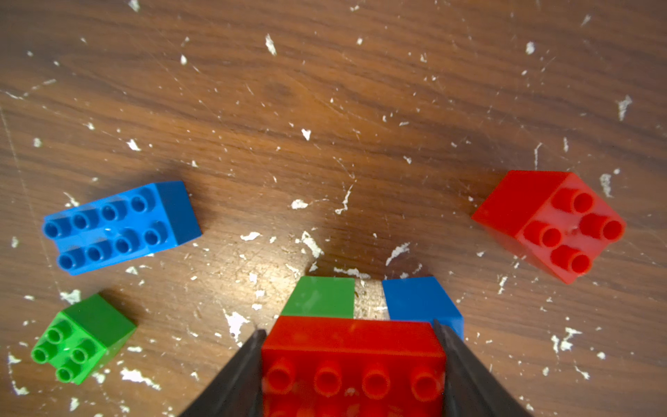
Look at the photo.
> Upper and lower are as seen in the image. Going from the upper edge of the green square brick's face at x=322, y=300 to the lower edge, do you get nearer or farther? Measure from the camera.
nearer
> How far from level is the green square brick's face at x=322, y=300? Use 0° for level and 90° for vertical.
89 degrees
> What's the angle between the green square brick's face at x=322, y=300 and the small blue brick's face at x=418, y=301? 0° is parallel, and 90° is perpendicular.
7 degrees
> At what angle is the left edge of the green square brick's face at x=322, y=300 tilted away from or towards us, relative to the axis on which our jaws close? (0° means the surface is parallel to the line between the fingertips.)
3 degrees towards
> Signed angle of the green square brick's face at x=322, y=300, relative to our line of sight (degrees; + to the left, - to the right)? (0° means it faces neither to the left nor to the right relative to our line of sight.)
-3
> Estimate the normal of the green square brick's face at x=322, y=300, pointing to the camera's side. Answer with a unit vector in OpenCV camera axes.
x=0.05, y=-0.99, z=-0.16
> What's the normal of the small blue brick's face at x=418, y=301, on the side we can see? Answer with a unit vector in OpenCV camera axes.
x=-0.08, y=-0.98, z=-0.17
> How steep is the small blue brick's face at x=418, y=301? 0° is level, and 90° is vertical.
89 degrees
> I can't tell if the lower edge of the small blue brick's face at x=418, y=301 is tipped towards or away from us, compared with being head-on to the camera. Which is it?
towards
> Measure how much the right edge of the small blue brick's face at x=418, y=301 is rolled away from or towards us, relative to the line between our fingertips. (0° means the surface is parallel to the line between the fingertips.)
4 degrees towards
